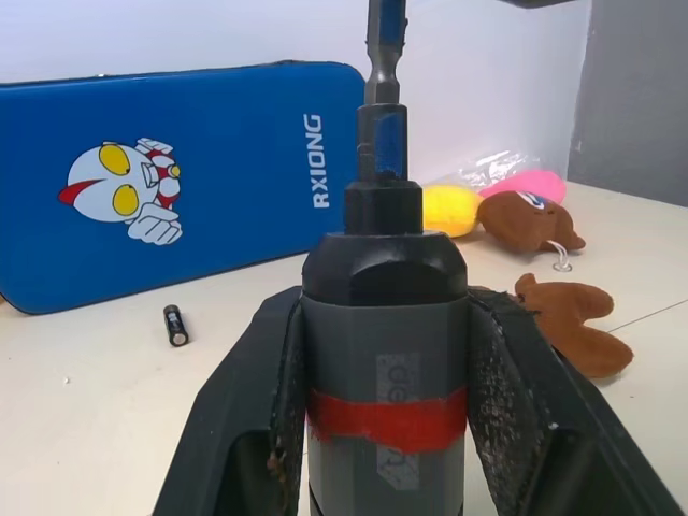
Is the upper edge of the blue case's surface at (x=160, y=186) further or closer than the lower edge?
closer
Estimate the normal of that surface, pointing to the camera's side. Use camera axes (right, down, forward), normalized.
[0.43, 0.29, -0.85]
